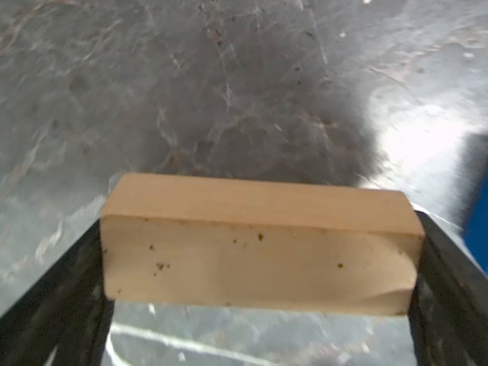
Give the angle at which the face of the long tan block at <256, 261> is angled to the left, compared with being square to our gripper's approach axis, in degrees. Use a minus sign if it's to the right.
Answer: 1
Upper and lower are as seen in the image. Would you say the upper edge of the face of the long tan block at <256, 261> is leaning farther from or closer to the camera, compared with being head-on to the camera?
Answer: Closer to the camera
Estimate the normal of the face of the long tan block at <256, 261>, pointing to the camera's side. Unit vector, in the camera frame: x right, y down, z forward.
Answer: x=-0.04, y=0.57, z=-0.82
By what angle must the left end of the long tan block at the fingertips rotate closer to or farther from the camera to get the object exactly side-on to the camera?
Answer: Turn it 3 deg farther from the camera
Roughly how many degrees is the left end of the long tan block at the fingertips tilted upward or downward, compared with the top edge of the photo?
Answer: 6 deg upward
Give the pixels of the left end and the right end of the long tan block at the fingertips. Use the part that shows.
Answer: <96, 232> and <427, 266>
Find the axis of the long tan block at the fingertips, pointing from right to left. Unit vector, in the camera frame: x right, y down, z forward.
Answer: x=-0.99, y=-0.10, z=0.01
